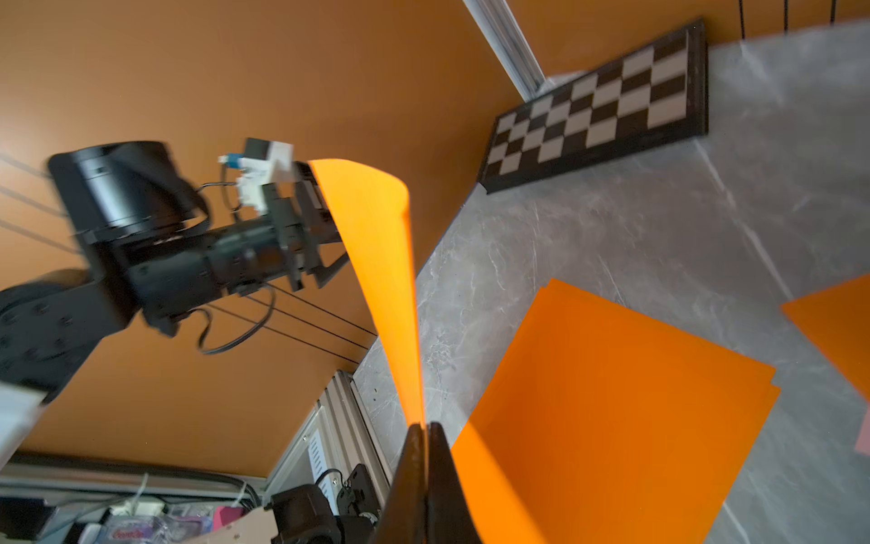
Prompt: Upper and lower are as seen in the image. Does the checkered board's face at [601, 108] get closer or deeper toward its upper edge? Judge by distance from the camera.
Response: Deeper

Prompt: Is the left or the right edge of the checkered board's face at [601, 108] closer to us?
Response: The right edge

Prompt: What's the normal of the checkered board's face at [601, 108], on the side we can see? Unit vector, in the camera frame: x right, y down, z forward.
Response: [-0.65, -0.45, -0.61]

